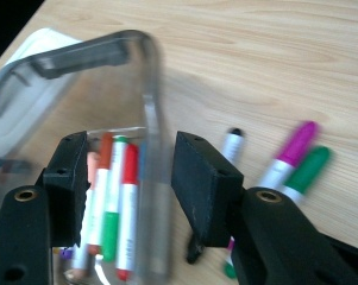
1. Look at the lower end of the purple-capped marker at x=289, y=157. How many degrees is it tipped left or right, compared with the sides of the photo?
Left by 36°.
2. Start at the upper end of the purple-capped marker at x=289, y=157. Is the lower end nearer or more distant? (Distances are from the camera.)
Nearer.
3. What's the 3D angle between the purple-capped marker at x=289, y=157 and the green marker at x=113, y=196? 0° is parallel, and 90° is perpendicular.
36°.
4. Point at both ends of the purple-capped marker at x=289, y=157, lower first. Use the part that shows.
x=265, y=190 and x=314, y=122
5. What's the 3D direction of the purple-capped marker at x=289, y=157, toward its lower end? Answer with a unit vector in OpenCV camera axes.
[-0.59, 0.75, -0.29]
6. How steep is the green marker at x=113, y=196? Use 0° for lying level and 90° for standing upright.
2°.
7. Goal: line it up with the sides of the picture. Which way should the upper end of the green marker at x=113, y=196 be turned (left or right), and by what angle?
Turn it left by 6°.
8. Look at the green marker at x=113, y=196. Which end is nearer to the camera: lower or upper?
Lower.
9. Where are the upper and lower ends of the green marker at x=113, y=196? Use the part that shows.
x=120, y=135 and x=106, y=261
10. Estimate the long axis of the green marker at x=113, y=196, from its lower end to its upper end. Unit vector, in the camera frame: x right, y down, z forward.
[0.00, -0.90, 0.44]
